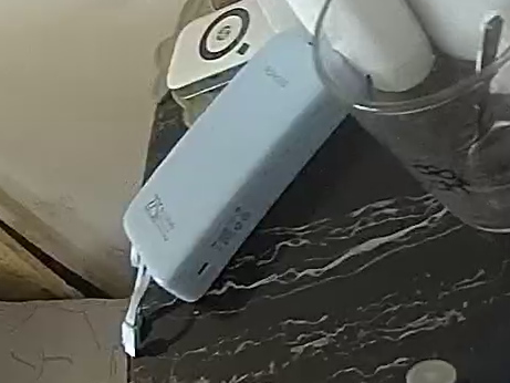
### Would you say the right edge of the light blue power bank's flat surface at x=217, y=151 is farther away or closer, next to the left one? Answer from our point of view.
Closer.

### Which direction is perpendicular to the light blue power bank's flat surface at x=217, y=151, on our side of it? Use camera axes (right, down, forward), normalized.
[-0.56, -0.46, -0.69]

